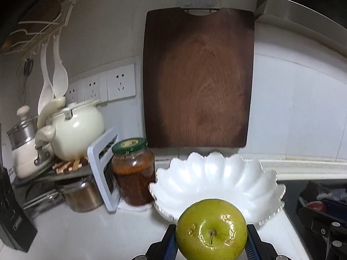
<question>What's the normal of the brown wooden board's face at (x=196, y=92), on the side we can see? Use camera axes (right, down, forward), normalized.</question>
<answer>[-0.14, 0.24, -0.96]</answer>
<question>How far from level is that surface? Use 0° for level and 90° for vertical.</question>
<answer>88 degrees</answer>
